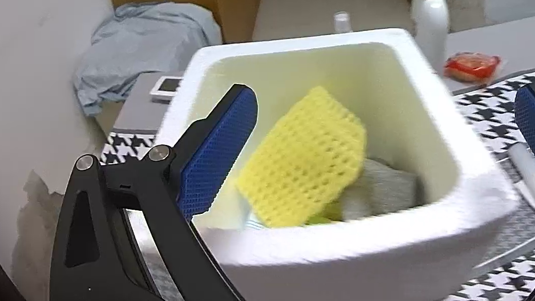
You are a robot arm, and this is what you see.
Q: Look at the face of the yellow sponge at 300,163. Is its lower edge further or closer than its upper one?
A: Closer.
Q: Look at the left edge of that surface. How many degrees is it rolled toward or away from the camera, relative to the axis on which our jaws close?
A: Away by 17 degrees.
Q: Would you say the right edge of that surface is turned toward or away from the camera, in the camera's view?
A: Toward.
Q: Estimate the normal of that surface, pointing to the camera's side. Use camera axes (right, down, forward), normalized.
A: [-0.57, -0.27, -0.78]
